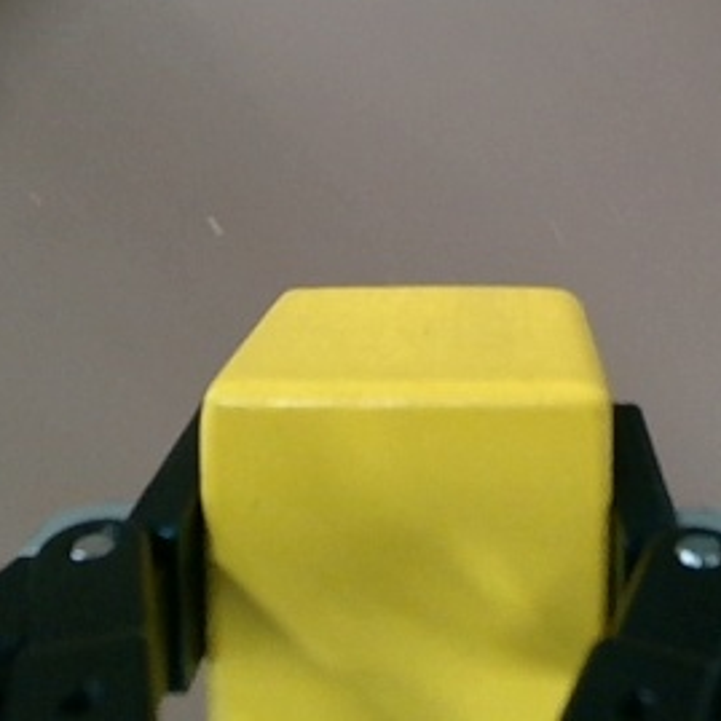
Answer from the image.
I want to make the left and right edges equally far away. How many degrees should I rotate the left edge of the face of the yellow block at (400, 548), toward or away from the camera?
turn it toward the camera by 5°
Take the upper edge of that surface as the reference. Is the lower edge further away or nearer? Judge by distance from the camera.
further away
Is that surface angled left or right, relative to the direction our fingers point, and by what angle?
0°
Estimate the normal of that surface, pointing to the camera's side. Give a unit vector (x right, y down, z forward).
[-0.11, 0.29, -0.95]
